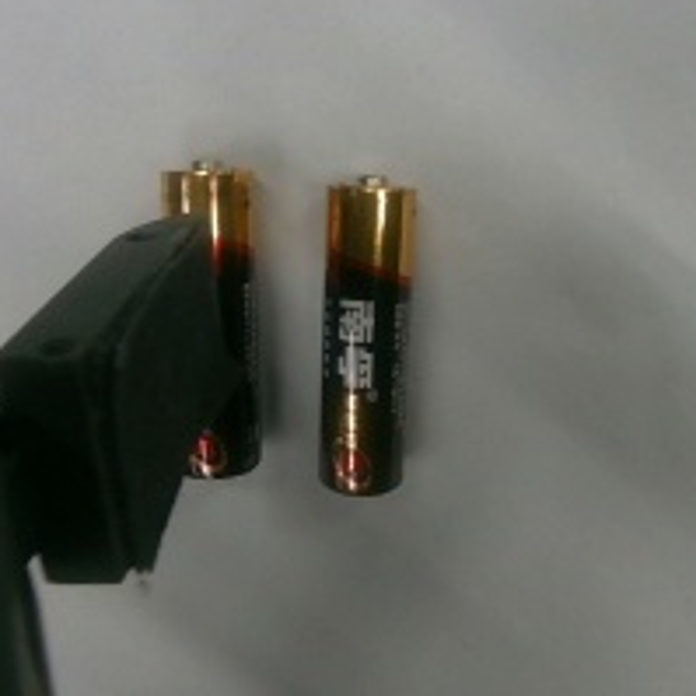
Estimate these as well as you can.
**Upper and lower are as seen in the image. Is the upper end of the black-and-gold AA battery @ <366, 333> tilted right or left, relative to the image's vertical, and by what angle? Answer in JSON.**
{"direction": "right", "degrees": 4}

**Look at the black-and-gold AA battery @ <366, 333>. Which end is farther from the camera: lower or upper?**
The lower end.

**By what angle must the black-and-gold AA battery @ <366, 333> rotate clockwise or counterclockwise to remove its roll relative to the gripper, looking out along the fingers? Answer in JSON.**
{"turn": "counterclockwise", "degrees": 5}

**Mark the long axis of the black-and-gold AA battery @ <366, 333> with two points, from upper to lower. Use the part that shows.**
<378, 176> and <354, 494>

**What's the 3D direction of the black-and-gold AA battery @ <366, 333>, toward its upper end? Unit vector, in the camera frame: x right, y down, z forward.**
(0.06, -0.96, -0.27)

